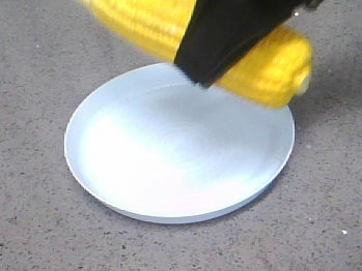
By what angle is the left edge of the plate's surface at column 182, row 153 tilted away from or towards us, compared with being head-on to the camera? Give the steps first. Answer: Normal (right, down, forward): x=-0.07, y=-0.75, z=-0.66
Result: 6 degrees away
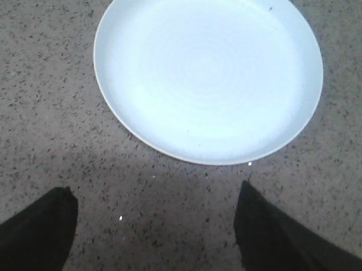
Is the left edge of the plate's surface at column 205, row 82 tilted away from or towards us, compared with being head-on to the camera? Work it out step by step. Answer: Normal (right, down, forward): x=0.12, y=-0.38, z=-0.92
Result: towards
